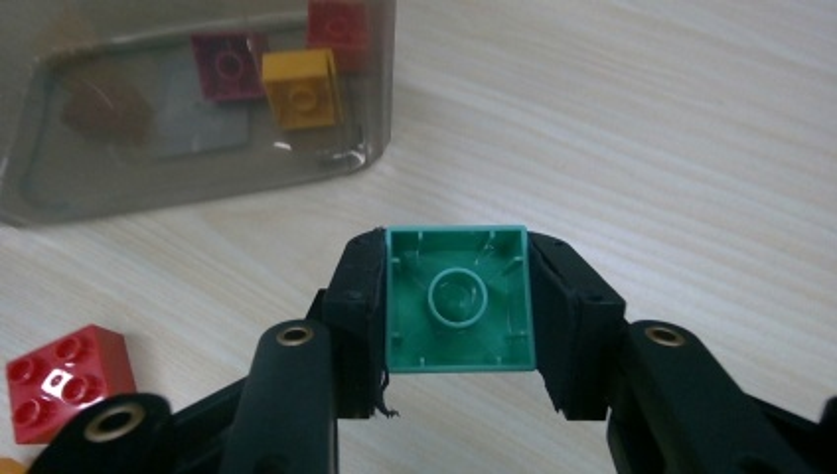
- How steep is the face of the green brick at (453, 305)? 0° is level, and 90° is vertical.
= 7 degrees.
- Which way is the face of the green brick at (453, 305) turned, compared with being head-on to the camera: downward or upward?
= Upward.
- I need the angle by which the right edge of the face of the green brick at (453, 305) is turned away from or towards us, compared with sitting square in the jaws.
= Towards us by 3 degrees.
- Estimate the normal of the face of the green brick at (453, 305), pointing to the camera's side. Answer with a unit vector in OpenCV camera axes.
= x=-0.04, y=-0.31, z=-0.95
